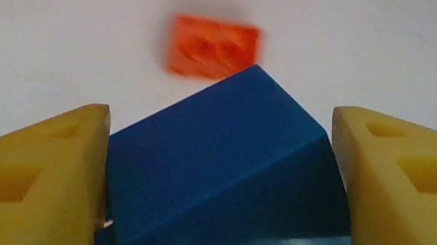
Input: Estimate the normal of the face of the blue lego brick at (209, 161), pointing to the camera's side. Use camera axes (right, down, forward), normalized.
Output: (-0.30, -0.75, -0.59)
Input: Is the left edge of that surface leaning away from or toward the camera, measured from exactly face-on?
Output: away from the camera
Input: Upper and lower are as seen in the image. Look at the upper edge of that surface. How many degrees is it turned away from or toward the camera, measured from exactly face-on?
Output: away from the camera by 48°
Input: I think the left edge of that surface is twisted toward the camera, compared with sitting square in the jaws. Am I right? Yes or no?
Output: no
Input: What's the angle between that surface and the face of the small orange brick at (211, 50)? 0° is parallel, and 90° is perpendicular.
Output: 68°
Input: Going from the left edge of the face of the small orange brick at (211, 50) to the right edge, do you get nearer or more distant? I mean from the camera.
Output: more distant
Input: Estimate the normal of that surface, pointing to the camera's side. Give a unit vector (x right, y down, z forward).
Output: (0.27, 0.14, -0.95)
